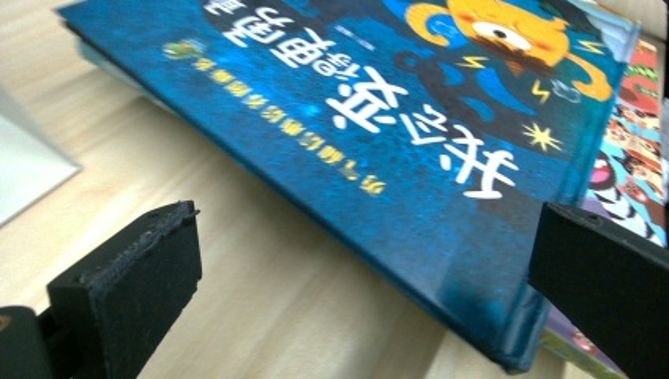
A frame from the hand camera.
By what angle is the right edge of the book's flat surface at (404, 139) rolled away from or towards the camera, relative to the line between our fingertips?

9° away.

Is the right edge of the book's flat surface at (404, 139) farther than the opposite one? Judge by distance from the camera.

Yes.

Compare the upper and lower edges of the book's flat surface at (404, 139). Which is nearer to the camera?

Lower.

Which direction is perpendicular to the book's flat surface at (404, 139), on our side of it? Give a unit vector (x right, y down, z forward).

x=0.16, y=-0.56, z=-0.81

